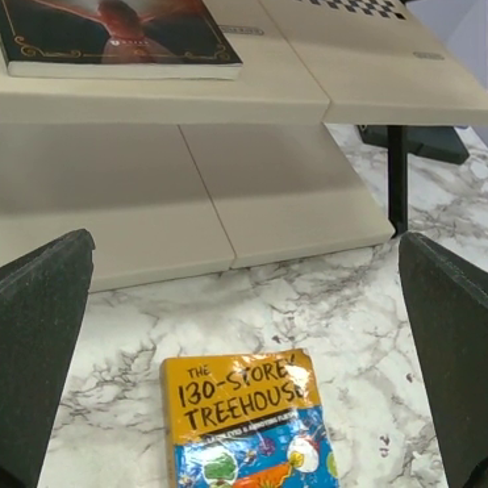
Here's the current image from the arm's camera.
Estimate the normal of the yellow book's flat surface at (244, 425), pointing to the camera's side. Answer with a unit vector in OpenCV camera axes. x=0.31, y=-0.56, z=-0.77
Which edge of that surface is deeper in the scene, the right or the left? Right.
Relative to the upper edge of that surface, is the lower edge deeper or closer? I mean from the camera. Closer.
